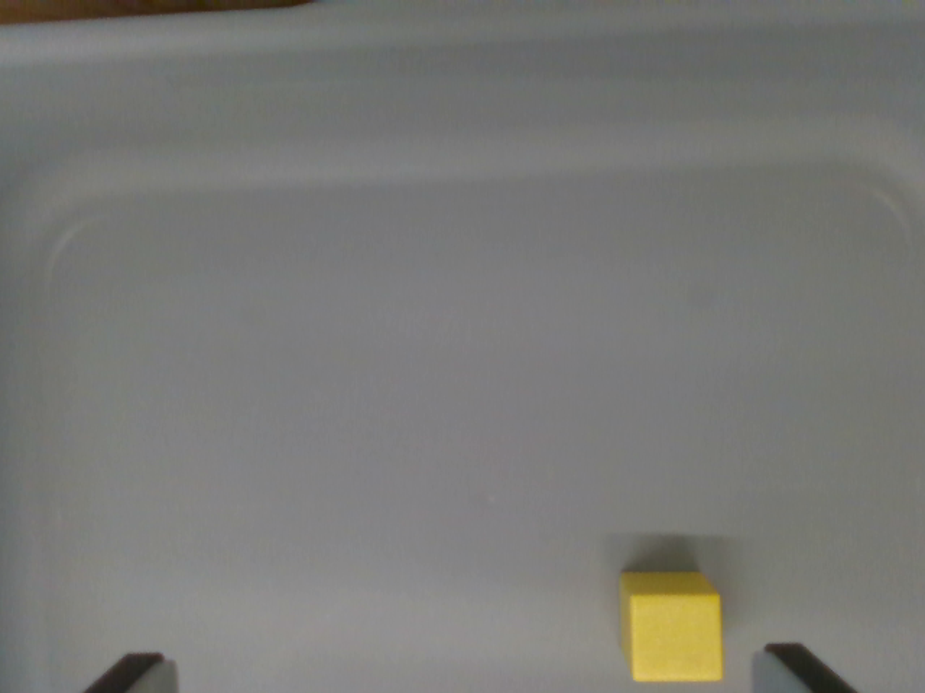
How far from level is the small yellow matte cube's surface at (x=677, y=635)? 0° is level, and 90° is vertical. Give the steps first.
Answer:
Normal (right, down, forward): [-0.03, -0.07, -1.00]
Up: [-0.03, 0.04, -1.00]
Result: 6 deg.
